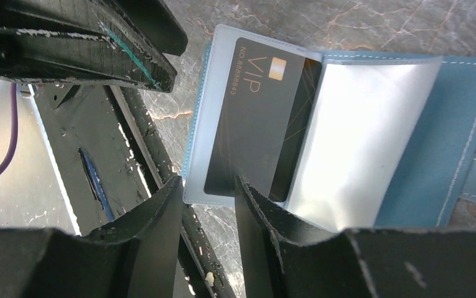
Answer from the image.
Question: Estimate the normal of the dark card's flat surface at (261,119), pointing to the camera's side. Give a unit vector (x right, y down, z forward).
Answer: x=0.32, y=0.19, z=-0.93

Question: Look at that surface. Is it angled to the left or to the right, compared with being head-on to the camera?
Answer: right

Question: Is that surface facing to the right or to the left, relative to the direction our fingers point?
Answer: right

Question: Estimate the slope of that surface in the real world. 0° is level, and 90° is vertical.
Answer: 46 degrees

